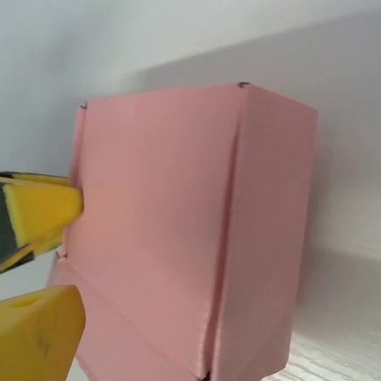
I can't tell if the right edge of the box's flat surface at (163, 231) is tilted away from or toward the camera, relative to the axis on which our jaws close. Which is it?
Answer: toward
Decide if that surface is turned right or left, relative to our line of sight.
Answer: left
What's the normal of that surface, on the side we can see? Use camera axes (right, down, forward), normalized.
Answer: x=-0.77, y=-0.07, z=-0.63
